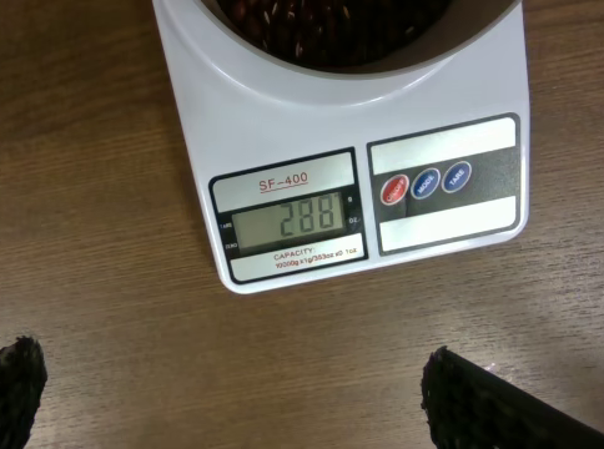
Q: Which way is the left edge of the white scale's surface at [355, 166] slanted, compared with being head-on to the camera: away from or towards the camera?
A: towards the camera
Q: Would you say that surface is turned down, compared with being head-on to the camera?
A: yes
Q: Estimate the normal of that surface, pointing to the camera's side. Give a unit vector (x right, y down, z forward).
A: (0.14, 0.29, -0.95)
